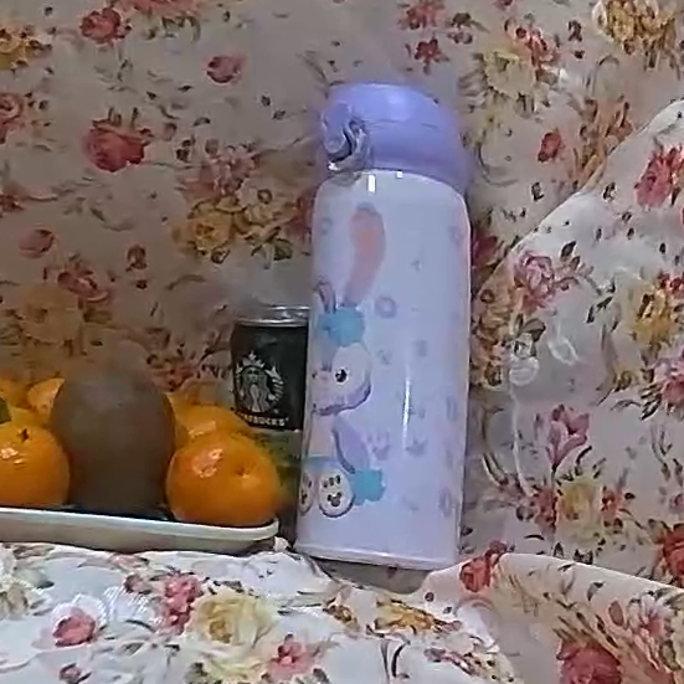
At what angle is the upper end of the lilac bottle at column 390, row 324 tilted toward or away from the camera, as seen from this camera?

15° away

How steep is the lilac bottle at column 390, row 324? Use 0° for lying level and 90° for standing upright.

69°

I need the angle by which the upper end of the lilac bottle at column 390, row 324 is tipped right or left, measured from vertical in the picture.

3° right

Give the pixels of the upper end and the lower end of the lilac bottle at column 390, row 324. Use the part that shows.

column 397, row 85 and column 368, row 565

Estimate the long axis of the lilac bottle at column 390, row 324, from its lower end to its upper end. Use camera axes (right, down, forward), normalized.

x=0.09, y=-0.97, z=0.21

